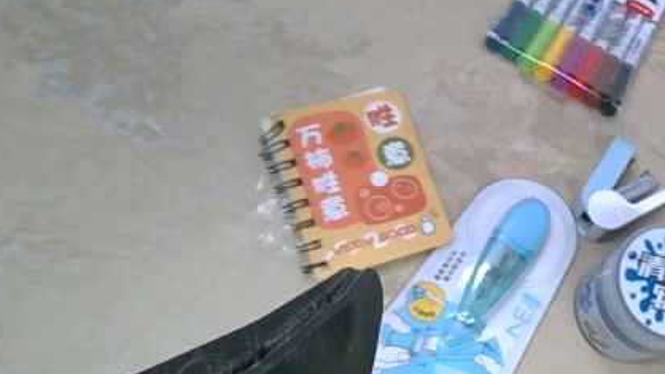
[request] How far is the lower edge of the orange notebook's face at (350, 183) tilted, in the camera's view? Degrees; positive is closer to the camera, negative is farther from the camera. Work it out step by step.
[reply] Normal (right, down, forward): (0.01, -0.37, -0.93)
Result: 22
